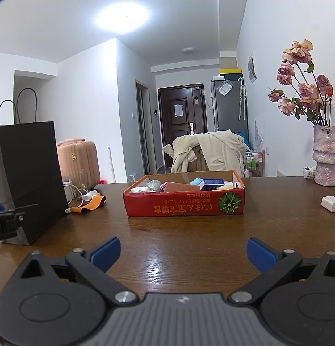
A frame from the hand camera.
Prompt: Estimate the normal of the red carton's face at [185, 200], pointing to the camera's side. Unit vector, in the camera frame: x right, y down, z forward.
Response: [-0.21, 0.29, -0.93]

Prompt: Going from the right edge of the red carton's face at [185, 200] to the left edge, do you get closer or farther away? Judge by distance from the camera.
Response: farther away

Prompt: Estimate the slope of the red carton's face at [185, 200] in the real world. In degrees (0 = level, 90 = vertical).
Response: 86°

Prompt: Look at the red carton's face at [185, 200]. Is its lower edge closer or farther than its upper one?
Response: farther

